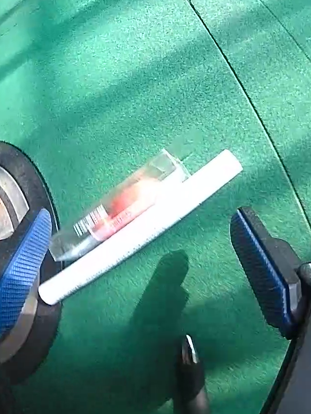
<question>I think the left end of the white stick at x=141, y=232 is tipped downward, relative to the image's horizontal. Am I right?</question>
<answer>Yep</answer>
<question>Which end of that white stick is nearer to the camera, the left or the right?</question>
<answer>The right end</answer>
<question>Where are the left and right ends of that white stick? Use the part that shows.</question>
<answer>x=42, y=299 and x=235, y=157</answer>
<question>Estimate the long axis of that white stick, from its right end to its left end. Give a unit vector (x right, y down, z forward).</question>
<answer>(-0.78, 0.61, 0.17)</answer>
